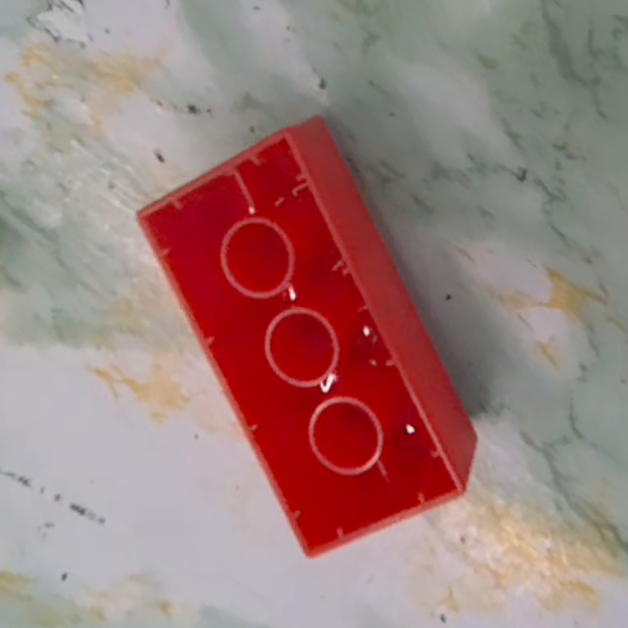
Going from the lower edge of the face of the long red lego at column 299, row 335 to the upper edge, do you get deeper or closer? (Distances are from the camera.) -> Closer.
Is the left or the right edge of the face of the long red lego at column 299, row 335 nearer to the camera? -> Right.
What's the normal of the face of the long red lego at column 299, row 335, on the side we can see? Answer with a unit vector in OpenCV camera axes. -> x=-0.25, y=0.27, z=-0.93
